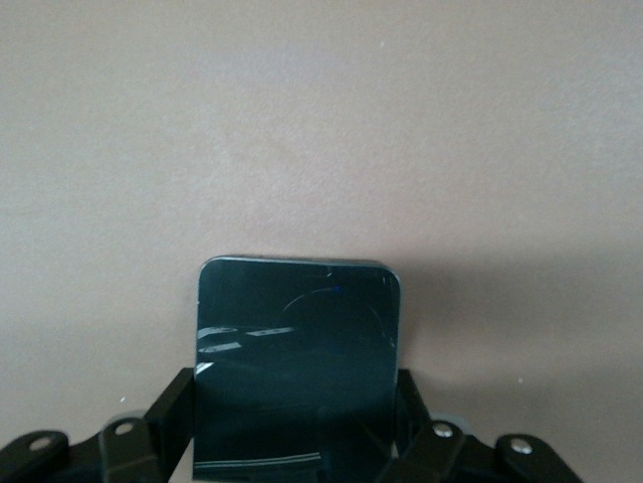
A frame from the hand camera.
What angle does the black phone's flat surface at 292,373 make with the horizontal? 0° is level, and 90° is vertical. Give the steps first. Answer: Normal (right, down, forward): [-0.06, 0.01, -1.00]
Up: [-0.09, 0.01, -1.00]
Result: 2°
